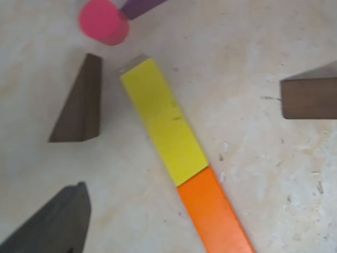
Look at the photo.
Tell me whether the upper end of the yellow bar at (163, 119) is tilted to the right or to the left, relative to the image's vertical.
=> Left
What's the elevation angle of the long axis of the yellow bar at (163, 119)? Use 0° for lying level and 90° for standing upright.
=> 1 degree
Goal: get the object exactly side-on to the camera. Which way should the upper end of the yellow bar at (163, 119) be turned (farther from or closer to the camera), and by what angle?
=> Turn it farther from the camera by 1 degree
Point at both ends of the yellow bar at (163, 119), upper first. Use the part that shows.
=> (135, 65) and (193, 176)
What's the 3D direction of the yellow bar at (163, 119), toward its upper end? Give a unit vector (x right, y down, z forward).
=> (-0.51, -0.86, -0.04)
